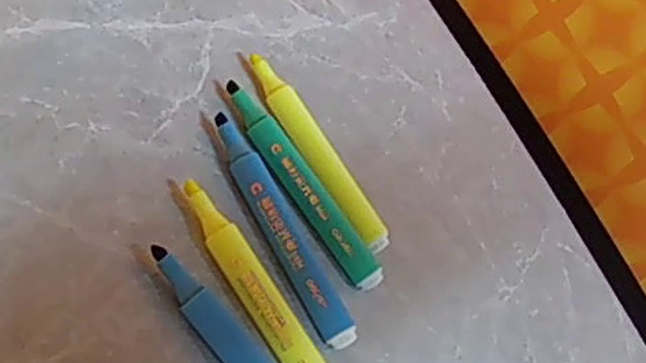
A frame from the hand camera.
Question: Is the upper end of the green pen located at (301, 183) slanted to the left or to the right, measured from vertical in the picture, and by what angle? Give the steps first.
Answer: Ends: upper (229, 82); lower (375, 285)
Result: left by 36°

